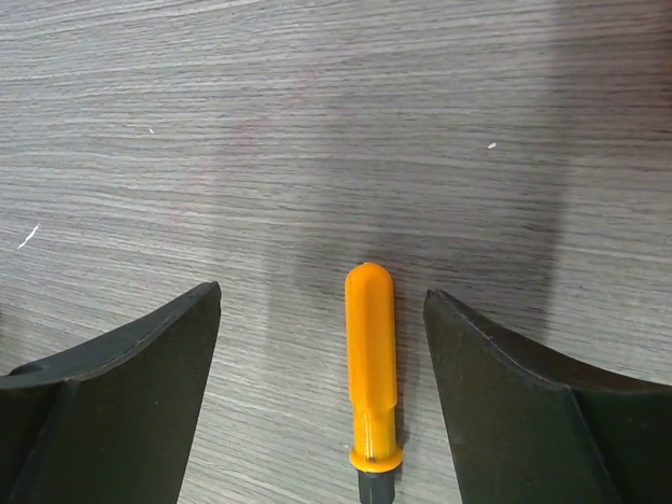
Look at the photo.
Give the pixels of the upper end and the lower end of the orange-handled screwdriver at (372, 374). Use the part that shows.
(368, 263) and (376, 503)
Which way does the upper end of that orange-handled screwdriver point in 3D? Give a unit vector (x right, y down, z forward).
(-0.04, -1.00, -0.05)
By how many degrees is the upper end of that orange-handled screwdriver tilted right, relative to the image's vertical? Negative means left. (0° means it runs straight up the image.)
-2
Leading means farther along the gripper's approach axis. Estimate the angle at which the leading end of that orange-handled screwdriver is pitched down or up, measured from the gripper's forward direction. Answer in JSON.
{"direction": "up", "degrees": 42}
